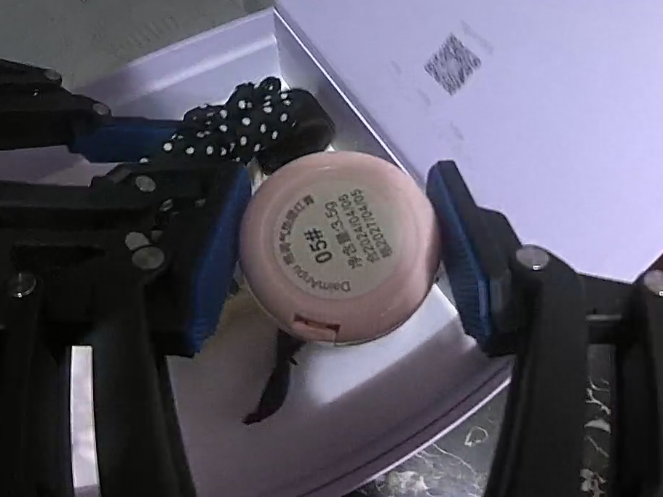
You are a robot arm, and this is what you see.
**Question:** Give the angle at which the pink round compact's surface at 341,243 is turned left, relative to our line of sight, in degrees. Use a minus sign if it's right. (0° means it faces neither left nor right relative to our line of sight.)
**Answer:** 1

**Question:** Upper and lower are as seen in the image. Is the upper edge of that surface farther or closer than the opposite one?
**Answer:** Farther.

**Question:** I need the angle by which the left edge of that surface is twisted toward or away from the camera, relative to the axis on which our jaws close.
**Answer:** 2° away from the camera.

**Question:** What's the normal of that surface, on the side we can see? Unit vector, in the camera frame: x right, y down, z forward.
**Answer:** x=-0.04, y=-0.25, z=-0.97

